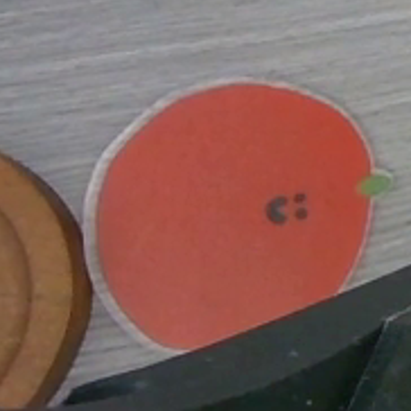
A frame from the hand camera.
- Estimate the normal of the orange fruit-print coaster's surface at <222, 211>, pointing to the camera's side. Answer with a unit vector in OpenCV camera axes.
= x=-0.33, y=-0.14, z=-0.93
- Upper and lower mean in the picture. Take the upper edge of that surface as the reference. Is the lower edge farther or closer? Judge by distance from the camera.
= Closer.
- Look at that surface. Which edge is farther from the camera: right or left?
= Left.
